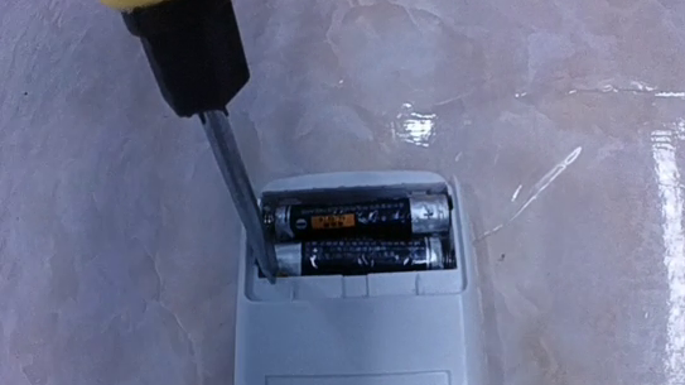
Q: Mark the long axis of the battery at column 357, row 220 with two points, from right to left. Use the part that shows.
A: column 450, row 217 and column 264, row 224
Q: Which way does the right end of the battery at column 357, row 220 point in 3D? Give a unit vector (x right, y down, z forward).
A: (1.00, -0.04, -0.07)
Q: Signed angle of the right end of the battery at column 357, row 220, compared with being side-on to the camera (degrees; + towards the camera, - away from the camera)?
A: 2
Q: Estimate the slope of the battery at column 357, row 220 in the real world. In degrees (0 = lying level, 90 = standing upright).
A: 15 degrees.
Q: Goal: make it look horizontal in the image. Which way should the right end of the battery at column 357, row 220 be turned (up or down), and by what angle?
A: Turn it 2 degrees down.
